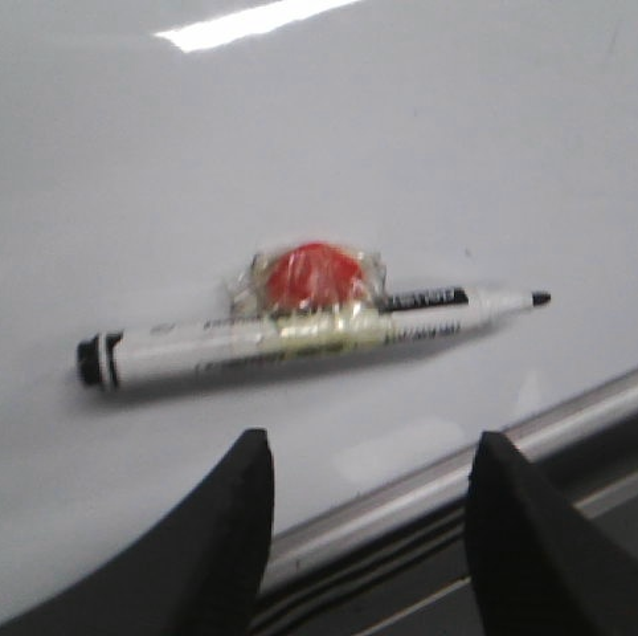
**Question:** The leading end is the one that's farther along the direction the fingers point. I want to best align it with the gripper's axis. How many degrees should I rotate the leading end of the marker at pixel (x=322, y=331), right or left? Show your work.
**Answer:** Ends: right (x=550, y=296); left (x=78, y=369)
Axis, left to right (right, down, forward): [0.98, -0.14, 0.17]
Fingers: [0.06, -0.39, 0.92]
Result: turn it left by 74°

